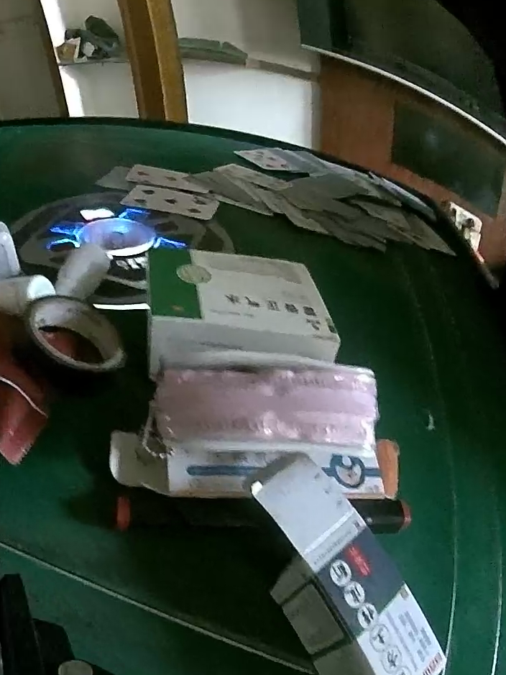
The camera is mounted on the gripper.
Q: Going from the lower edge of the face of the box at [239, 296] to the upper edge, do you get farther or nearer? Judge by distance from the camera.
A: farther
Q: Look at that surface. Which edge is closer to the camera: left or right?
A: the left edge
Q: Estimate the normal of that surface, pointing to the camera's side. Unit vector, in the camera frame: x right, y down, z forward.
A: (0.22, -0.75, -0.62)
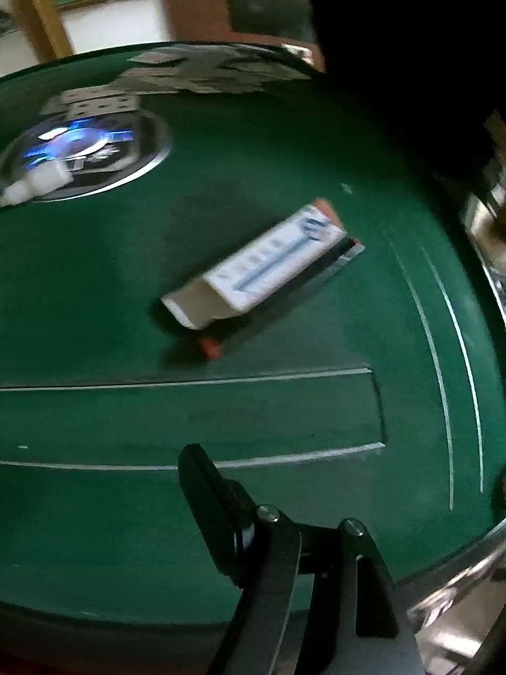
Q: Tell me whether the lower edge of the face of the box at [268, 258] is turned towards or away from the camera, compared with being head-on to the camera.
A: towards the camera
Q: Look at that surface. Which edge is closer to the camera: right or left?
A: the left edge
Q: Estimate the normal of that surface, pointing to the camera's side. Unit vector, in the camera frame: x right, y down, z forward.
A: (0.21, -0.40, -0.89)
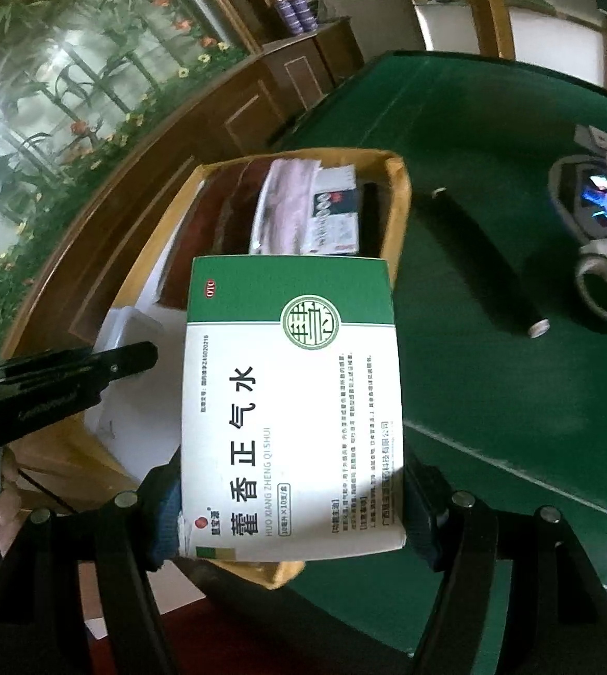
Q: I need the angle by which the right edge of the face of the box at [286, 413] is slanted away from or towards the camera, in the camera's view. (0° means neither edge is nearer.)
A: away from the camera by 3 degrees
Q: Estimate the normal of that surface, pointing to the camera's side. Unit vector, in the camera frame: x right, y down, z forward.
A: (0.10, -0.29, -0.95)
